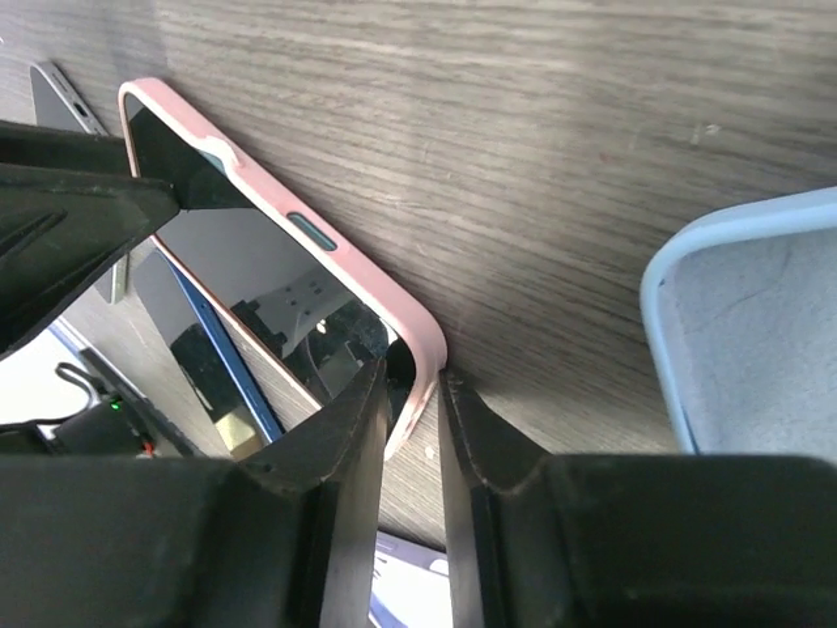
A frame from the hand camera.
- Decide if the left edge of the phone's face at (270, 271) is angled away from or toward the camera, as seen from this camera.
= away
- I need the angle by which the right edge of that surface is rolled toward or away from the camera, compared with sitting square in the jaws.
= toward by 39°
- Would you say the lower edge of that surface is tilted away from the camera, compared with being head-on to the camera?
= yes
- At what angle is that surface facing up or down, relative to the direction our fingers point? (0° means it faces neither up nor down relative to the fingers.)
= up by 11°
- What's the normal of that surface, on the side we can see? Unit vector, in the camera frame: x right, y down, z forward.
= [-0.64, 0.48, -0.60]
